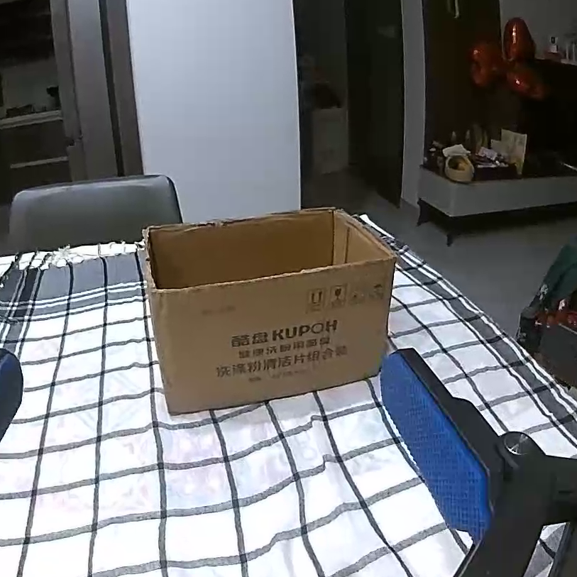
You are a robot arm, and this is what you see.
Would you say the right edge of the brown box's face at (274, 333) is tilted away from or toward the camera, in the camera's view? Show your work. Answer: Normal (right, down, forward): (0.30, 0.50, -0.81)
Result: Away from the camera
